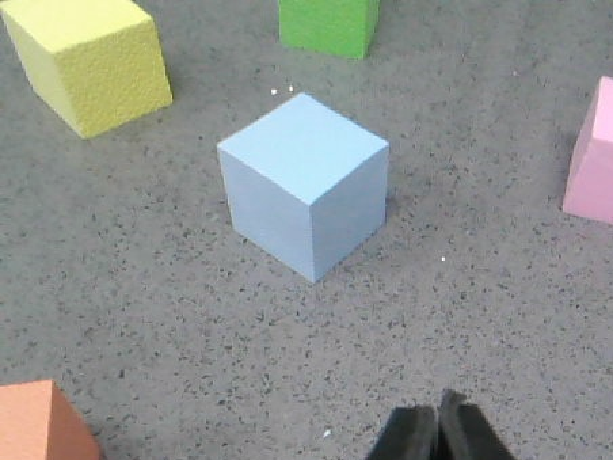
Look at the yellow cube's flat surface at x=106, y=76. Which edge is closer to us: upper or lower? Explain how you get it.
Normal (right, down, forward): [0.62, 0.57, -0.54]
Result: The upper edge
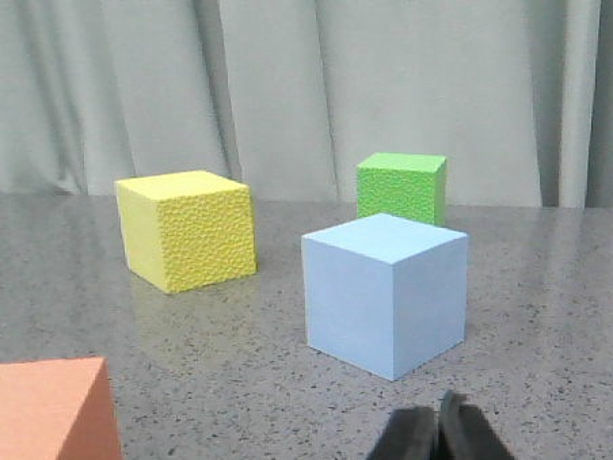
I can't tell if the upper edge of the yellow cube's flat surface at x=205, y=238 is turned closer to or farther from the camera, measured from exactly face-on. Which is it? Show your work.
Normal (right, down, forward): [0.55, 0.22, -0.81]
Result: Closer to the camera
